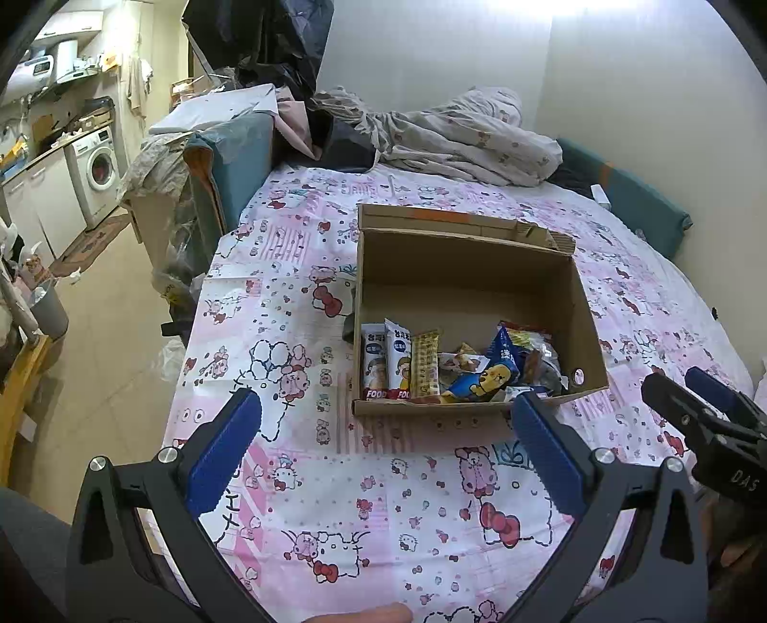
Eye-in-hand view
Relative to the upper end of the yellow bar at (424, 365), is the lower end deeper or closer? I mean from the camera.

closer

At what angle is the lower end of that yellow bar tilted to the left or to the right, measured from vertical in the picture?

0 degrees

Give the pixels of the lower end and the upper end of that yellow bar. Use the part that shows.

(424, 399) and (424, 330)

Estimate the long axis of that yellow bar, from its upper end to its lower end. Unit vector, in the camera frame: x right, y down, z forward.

[-0.09, 0.74, -0.67]

